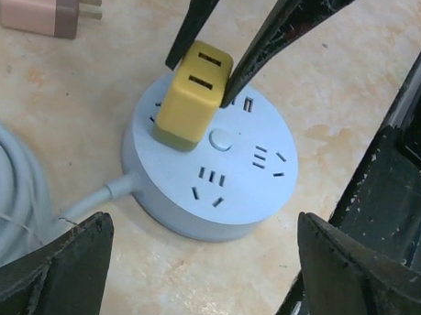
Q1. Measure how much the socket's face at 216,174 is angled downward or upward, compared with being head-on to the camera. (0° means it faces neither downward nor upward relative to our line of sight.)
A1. 25° upward

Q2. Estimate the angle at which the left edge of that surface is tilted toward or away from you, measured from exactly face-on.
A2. 25° toward me

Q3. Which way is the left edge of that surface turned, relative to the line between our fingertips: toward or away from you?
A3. Toward me

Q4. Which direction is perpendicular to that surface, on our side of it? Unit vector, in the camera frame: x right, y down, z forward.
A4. (0.38, -0.42, -0.82)

